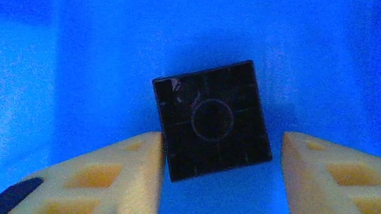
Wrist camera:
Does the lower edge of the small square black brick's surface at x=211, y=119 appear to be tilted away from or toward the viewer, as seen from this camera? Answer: away
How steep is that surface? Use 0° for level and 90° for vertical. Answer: 2 degrees
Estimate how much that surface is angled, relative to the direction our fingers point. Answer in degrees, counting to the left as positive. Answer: -3
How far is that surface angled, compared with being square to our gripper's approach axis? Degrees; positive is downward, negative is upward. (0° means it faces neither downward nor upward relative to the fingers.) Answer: -32
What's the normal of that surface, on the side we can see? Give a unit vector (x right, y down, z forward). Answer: (-0.05, 0.12, -0.99)
